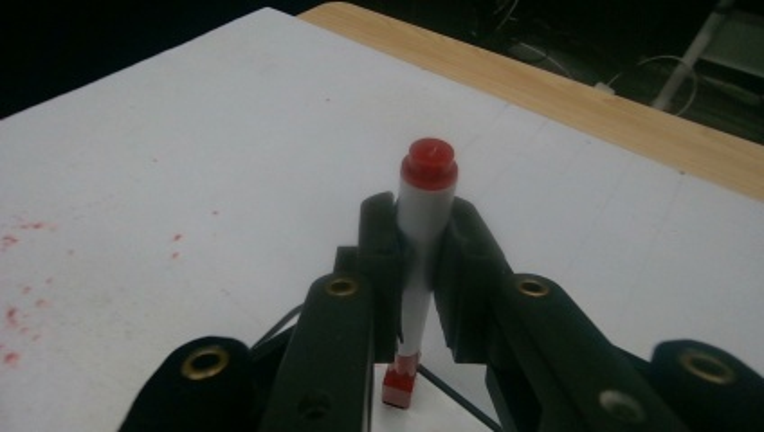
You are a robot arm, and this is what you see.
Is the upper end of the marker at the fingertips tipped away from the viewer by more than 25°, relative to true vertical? No.
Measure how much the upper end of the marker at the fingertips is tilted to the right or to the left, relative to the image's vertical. 7° right.
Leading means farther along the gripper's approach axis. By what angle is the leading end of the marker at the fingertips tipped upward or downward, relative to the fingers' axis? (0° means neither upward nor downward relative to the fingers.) 73° down.
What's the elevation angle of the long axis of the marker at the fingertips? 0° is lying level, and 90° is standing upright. 75°.
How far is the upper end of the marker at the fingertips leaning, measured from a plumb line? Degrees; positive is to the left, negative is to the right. 1
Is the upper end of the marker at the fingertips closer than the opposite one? Yes.
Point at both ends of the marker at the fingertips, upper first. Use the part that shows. column 433, row 139 and column 401, row 407
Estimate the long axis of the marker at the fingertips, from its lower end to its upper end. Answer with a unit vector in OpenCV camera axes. x=0.03, y=-0.82, z=-0.57
